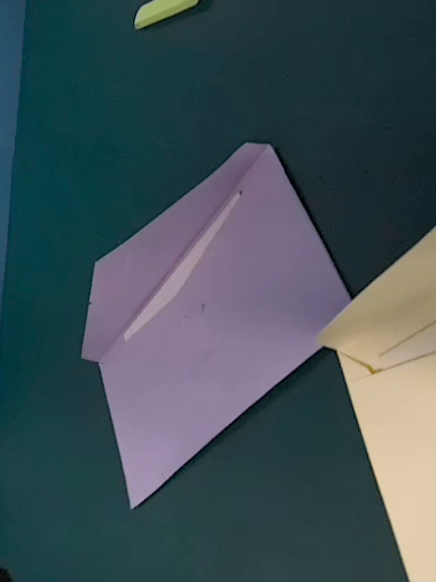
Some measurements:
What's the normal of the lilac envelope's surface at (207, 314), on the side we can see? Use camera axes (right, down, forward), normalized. [-0.75, -0.09, -0.65]
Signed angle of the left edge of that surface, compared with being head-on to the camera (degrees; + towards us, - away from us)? -50
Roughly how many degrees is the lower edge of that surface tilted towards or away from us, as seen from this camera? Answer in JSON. {"direction": "towards", "degrees": 6}
